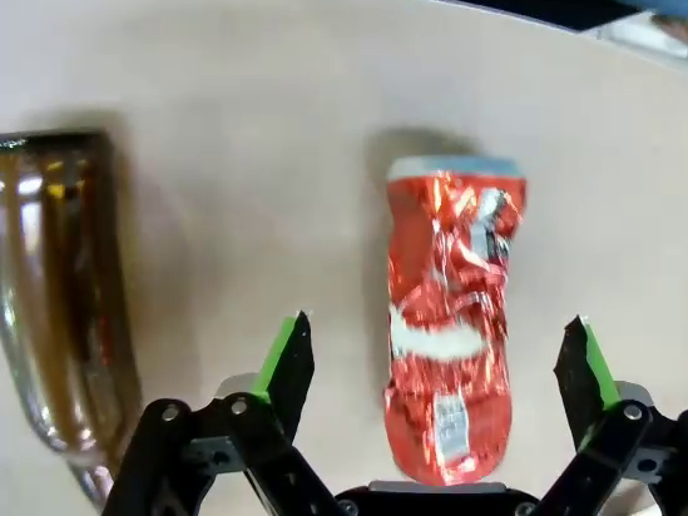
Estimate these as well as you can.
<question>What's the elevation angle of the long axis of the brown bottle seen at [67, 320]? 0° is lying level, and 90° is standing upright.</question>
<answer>1 deg</answer>
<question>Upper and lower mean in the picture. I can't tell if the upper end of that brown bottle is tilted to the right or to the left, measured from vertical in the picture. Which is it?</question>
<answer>left</answer>
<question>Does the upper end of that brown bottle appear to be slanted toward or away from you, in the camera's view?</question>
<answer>toward</answer>
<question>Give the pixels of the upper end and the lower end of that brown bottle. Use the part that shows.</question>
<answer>[59, 131] and [112, 504]</answer>
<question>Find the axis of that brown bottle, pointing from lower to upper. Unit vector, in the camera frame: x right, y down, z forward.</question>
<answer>[0.11, -0.95, -0.30]</answer>
